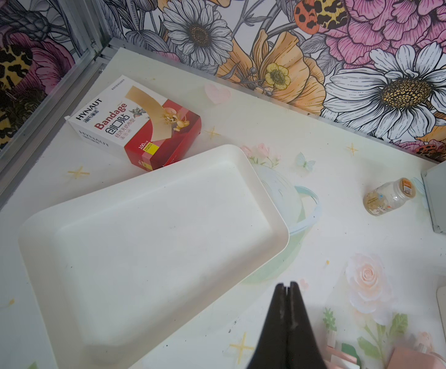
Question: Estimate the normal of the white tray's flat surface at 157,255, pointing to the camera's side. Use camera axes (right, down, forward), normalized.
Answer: [0.08, -0.41, -0.91]

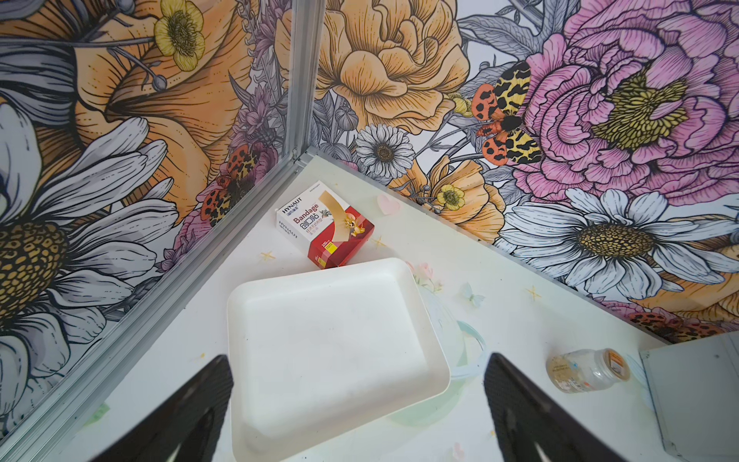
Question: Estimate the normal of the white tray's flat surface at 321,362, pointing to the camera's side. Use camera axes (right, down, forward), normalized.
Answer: [0.29, -0.56, -0.77]

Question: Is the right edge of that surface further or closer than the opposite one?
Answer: Further

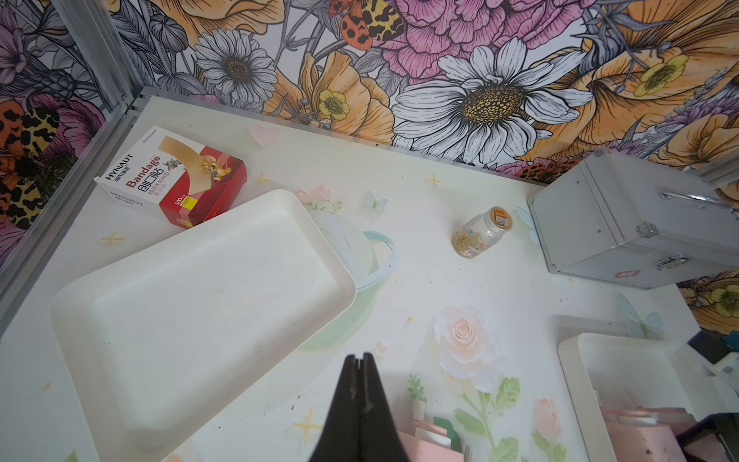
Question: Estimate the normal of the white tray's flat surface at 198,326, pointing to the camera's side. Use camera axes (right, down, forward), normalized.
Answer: [0.28, -0.46, -0.84]

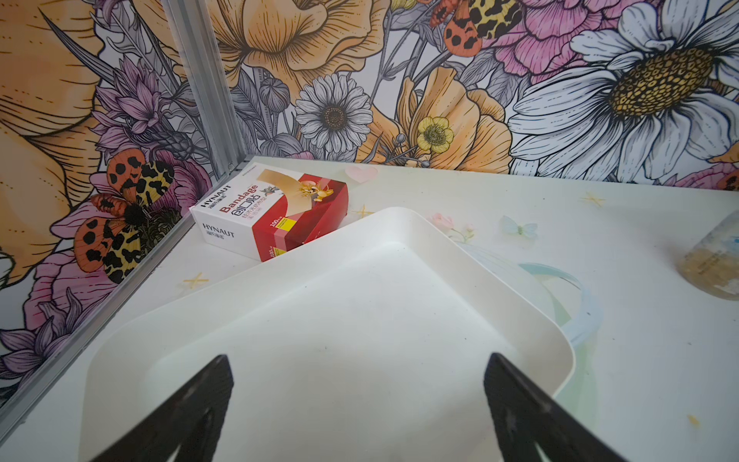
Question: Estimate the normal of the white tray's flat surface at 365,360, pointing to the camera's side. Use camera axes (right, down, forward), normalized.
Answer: [0.04, -0.76, -0.65]

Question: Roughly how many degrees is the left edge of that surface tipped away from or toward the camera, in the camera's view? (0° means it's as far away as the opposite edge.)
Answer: 2° toward

